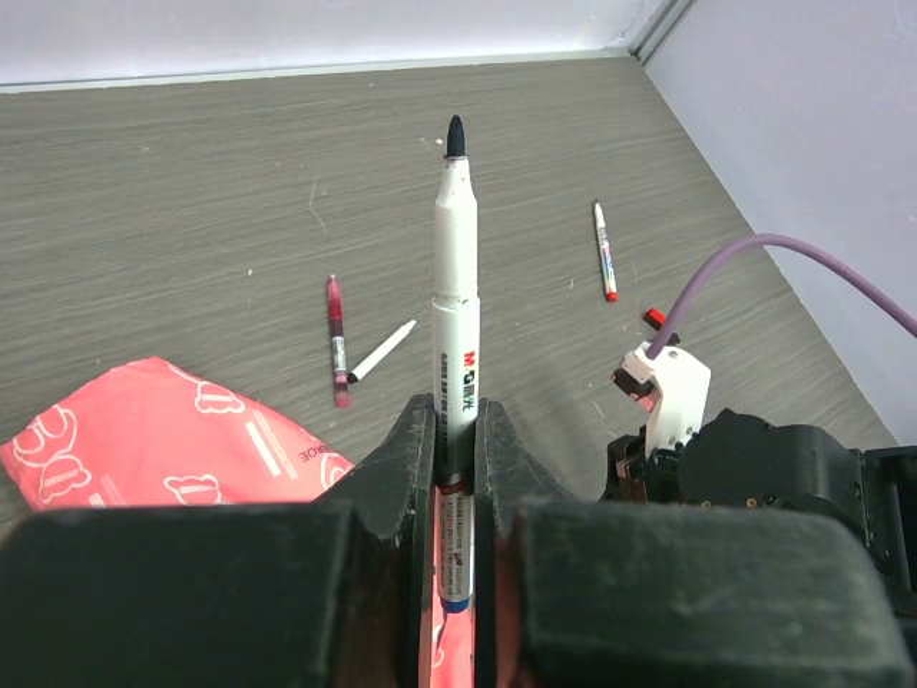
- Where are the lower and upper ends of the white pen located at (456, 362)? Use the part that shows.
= (454, 612) and (459, 116)
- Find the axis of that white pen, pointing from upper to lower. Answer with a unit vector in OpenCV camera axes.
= [-0.01, 0.89, 0.46]
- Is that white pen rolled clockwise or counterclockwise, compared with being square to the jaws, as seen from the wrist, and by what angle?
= 0°
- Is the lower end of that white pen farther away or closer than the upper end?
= Farther away
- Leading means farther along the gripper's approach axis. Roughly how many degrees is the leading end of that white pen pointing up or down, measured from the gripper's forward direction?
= 67° up
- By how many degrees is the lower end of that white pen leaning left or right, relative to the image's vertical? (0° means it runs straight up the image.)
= 1° left
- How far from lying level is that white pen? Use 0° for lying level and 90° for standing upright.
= 49°
